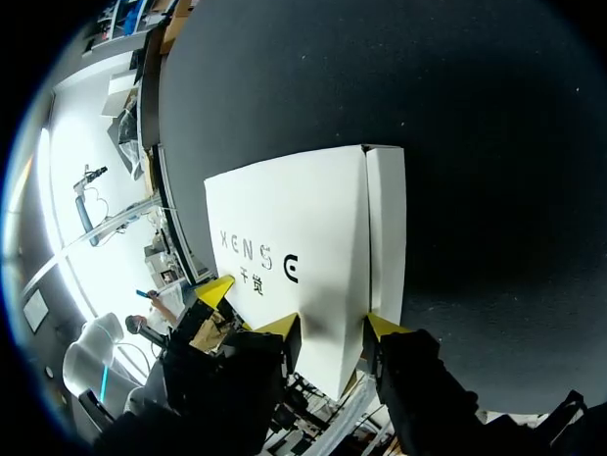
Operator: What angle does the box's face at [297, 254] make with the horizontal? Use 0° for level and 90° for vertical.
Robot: 13°.
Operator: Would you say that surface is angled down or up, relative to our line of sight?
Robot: Down.
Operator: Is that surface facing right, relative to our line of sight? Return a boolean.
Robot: False
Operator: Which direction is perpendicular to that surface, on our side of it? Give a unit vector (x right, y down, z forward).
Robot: x=-0.72, y=0.12, z=-0.68
